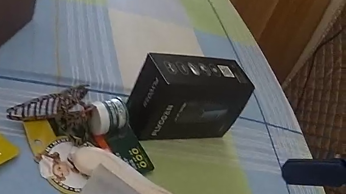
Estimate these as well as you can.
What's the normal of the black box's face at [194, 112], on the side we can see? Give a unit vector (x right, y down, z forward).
x=0.43, y=0.69, z=-0.58

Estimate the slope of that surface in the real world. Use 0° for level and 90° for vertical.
86°

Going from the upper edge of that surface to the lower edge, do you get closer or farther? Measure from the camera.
farther

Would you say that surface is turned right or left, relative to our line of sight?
right

